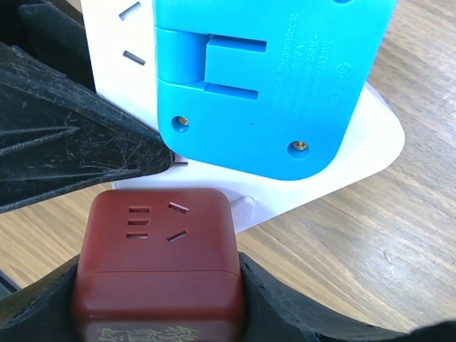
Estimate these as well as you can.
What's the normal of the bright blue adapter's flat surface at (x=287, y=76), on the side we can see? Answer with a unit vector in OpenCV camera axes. (-0.25, 0.59, -0.77)
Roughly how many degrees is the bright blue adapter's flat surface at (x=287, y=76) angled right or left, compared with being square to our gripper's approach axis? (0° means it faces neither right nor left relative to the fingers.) 21° left
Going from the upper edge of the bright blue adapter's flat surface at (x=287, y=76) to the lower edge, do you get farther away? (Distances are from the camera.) Yes
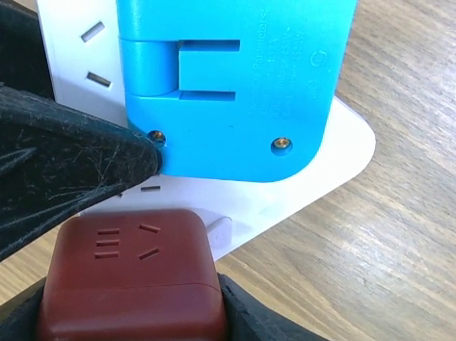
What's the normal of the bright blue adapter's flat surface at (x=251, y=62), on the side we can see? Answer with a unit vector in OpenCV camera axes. (-0.11, 0.47, -0.88)
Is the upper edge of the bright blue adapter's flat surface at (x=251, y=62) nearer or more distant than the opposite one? Nearer
